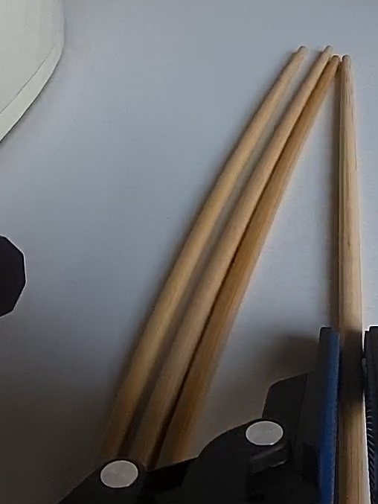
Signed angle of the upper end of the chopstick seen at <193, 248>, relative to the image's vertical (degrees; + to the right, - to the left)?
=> 26
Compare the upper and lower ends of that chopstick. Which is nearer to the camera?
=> The lower end.
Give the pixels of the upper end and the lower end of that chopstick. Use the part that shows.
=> <304, 46> and <104, 458>
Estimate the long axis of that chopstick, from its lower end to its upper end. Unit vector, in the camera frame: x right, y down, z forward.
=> (0.40, -0.80, 0.44)
